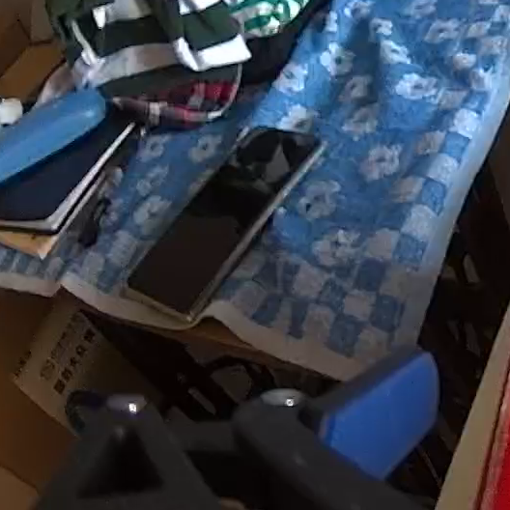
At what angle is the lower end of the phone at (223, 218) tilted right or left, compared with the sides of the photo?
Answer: left by 37 deg
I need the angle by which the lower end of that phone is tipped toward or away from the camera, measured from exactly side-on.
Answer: toward the camera by 25 deg
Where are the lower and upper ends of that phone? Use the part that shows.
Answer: (152, 319) and (301, 120)
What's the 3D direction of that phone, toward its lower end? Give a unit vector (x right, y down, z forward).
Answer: [-0.55, 0.74, -0.40]
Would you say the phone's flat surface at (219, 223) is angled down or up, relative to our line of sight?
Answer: up
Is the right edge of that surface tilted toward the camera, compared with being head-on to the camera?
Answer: yes
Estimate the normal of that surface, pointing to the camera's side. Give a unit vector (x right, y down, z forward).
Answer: [-0.41, -0.65, -0.64]
